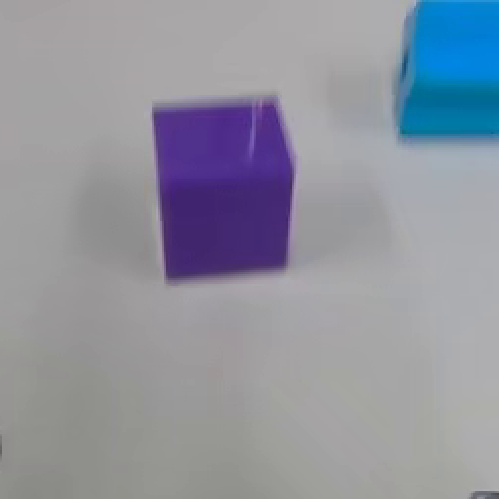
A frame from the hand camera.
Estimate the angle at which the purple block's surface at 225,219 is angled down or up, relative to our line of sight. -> Down by 37°.
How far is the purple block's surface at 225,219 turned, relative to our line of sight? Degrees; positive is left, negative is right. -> -5
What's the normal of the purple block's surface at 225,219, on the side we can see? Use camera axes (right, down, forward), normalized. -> x=0.09, y=0.63, z=-0.77
